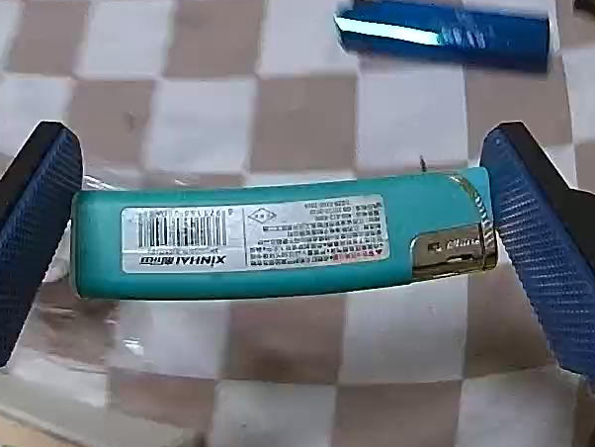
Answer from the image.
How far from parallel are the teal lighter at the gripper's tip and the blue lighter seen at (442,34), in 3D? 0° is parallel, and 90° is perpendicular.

22°

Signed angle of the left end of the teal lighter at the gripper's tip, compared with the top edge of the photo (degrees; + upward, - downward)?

-4

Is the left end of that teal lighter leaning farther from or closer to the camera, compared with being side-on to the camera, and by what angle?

Closer by 1°

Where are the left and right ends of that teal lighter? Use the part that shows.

(71,247) and (492,215)

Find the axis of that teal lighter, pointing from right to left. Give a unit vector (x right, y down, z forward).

x=-1.00, y=0.08, z=-0.04

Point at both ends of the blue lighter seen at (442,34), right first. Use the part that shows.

(550,49) and (335,18)

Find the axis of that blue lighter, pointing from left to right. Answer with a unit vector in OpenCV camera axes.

x=0.96, y=0.23, z=-0.17

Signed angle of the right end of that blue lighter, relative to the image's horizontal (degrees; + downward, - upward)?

8

